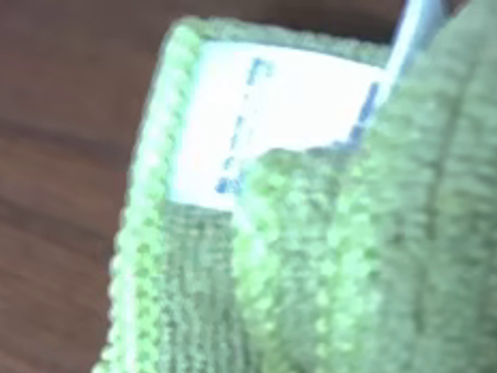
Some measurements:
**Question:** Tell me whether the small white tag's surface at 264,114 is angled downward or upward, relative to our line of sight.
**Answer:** upward

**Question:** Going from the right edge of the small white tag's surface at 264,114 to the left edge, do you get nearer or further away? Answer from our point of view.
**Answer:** further away

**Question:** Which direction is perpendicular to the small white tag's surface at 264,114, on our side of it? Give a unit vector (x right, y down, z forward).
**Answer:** x=-0.25, y=-0.32, z=-0.91

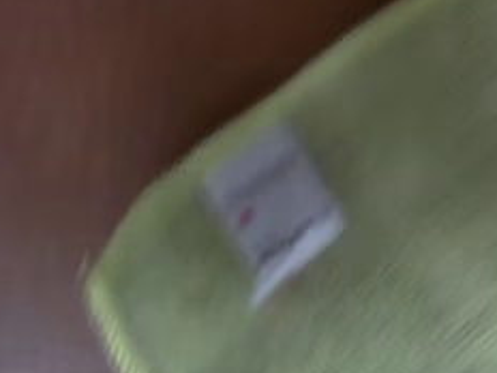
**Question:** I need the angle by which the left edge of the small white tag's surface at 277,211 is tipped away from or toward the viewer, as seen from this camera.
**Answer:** toward the viewer by 4°

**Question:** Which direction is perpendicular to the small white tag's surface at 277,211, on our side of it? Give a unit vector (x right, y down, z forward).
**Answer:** x=0.03, y=-0.09, z=-1.00

